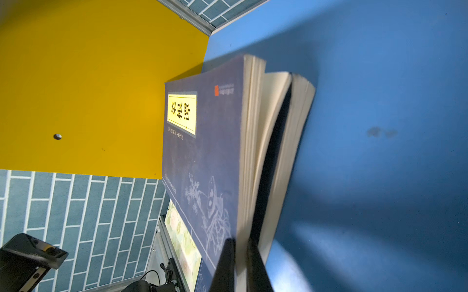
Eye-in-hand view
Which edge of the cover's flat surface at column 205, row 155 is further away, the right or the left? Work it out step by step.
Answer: Normal (right, down, forward): (-0.84, 0.01, -0.55)
Result: The left edge
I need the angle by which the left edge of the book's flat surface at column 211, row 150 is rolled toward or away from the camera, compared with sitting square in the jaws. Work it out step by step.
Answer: Normal (right, down, forward): (-0.84, 0.01, -0.55)
Line between the fingertips: (1.00, 0.00, -0.01)
Result: 56° away from the camera
